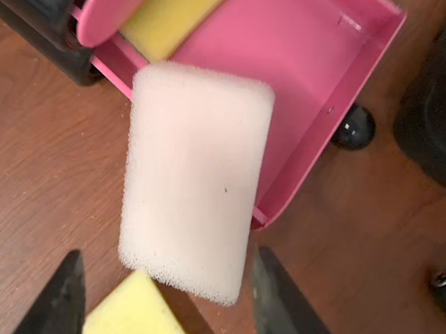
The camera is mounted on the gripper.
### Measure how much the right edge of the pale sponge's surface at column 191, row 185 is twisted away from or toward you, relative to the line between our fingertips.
toward by 9 degrees

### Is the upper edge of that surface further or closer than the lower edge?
closer

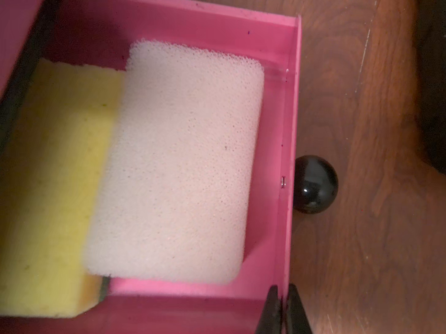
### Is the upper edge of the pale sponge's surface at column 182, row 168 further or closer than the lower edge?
further

